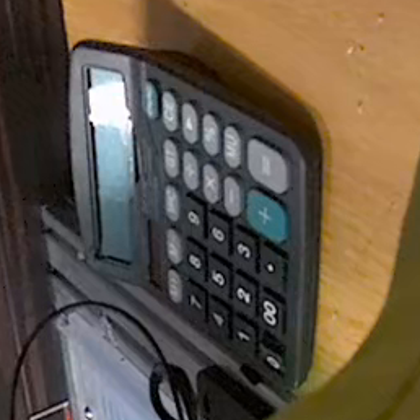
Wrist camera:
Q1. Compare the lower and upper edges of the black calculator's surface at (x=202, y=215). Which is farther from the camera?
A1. The lower edge

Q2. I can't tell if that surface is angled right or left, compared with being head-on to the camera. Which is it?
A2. Left

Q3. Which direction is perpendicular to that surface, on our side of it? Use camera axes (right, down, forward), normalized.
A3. (-0.75, 0.34, -0.57)

